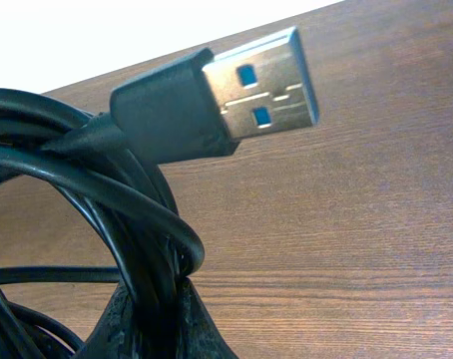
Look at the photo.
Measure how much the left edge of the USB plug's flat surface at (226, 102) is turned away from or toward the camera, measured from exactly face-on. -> 4° away.
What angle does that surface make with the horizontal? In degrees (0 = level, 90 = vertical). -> 53°.
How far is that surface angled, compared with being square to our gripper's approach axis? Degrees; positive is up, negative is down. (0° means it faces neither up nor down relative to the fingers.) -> -3
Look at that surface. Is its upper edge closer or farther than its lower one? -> Closer.
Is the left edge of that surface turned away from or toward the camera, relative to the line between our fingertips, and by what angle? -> 14° away.
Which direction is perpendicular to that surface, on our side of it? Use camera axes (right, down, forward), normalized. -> [-0.08, 0.45, -0.89]
